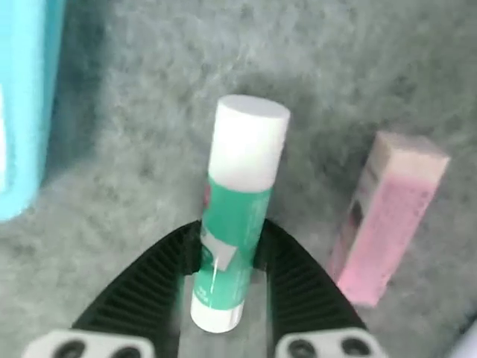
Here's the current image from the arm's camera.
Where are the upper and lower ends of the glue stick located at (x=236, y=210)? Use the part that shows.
(x=257, y=97) and (x=212, y=332)
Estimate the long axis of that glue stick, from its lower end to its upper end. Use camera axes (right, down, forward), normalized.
[0.16, -0.85, -0.50]
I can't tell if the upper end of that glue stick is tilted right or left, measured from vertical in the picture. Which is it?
Right
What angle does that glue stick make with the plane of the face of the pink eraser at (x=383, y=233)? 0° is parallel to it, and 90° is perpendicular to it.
2 degrees
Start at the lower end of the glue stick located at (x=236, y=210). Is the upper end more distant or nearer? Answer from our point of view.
Nearer
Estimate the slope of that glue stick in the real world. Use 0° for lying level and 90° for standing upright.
3 degrees
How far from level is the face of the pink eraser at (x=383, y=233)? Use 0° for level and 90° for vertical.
3 degrees
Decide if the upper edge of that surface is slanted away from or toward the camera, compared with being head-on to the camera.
Toward
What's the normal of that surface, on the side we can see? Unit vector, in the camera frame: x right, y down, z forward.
[-0.12, 0.46, -0.88]
